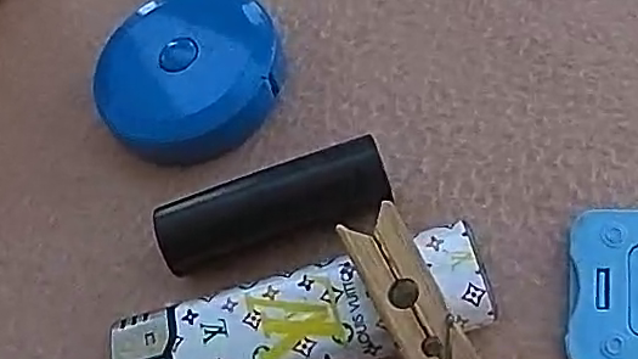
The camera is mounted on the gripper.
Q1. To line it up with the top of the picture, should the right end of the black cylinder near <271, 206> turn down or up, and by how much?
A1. turn it 19° down

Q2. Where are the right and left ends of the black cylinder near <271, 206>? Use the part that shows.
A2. <384, 167> and <158, 246>

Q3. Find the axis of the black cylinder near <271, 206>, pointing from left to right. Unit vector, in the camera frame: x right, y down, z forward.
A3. x=0.94, y=-0.33, z=-0.05

